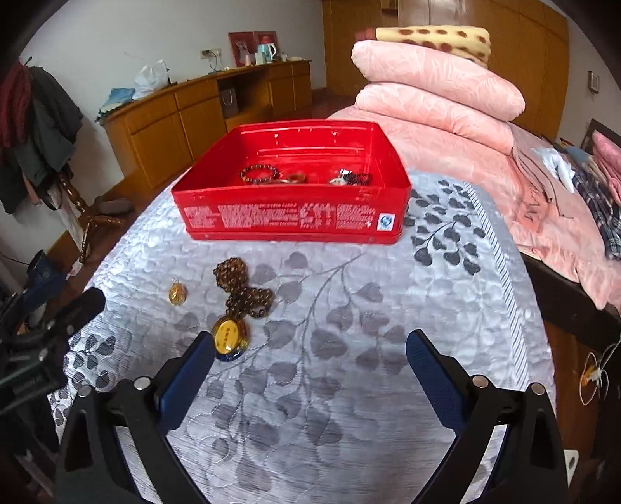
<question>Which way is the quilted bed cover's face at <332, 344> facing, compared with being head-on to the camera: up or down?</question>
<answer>up</answer>
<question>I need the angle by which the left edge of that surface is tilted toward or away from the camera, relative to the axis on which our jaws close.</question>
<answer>away from the camera by 3 degrees</answer>
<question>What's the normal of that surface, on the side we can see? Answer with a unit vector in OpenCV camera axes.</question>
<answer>(-0.05, -0.68, -0.73)</answer>
